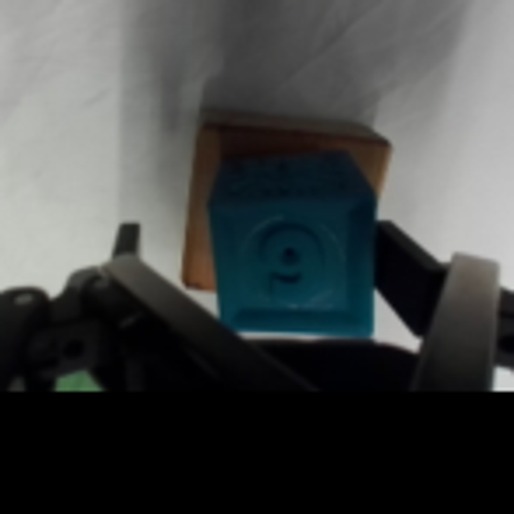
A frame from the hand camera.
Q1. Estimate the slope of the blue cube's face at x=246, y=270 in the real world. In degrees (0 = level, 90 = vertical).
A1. 7°

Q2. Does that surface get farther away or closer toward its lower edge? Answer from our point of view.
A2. farther away

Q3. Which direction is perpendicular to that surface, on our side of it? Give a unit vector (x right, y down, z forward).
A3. [0.09, 0.37, -0.93]

